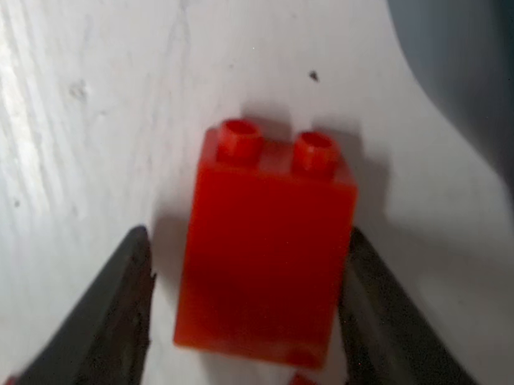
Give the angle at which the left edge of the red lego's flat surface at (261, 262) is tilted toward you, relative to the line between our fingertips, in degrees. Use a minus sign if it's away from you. -1
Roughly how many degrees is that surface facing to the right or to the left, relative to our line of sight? To the right by 3 deg
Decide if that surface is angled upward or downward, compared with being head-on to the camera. Downward
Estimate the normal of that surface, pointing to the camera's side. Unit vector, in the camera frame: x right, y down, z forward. (0.03, 0.48, -0.88)
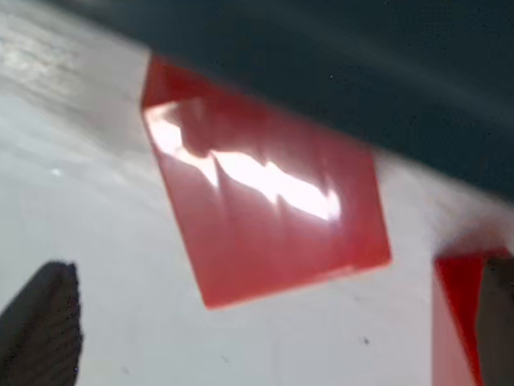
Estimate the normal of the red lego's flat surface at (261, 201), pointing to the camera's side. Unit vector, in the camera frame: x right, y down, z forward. (0.07, 0.63, -0.78)
